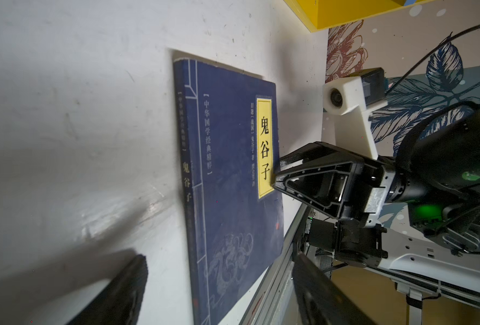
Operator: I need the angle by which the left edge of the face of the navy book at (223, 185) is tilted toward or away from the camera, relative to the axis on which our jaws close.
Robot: Toward by 49°.
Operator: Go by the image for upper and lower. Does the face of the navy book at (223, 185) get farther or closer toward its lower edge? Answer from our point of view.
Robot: Farther.
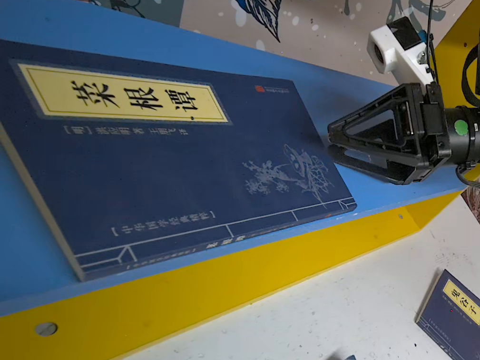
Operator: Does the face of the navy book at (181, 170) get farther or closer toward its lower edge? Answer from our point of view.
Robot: Closer.
